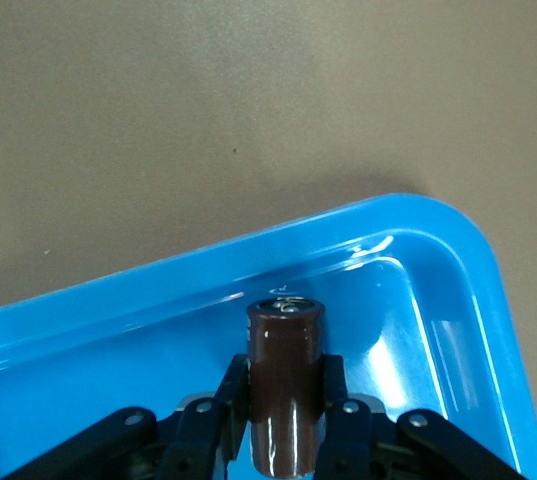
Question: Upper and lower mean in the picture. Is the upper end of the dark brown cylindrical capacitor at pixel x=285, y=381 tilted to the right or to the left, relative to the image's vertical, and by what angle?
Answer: 0°

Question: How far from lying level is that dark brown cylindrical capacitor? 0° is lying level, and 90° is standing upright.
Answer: 5°

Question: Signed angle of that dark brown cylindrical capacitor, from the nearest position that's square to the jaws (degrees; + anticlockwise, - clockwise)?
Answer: -1

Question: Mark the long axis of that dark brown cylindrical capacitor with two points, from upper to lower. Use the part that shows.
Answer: x=284, y=297 and x=285, y=478

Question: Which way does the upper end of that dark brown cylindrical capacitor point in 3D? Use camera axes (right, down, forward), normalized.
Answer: (0.00, -1.00, 0.05)

